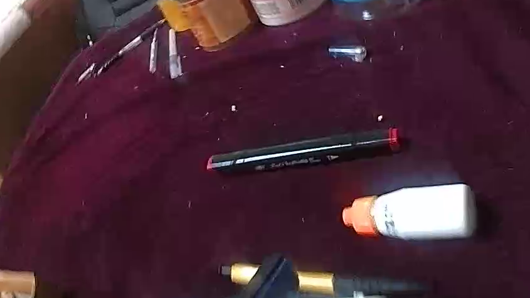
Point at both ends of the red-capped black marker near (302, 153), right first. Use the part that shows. (399, 139) and (207, 167)
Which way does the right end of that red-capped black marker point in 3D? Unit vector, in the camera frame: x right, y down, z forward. (0.86, -0.13, -0.49)
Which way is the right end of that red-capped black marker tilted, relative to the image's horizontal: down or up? up
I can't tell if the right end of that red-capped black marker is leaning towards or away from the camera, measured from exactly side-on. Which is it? towards
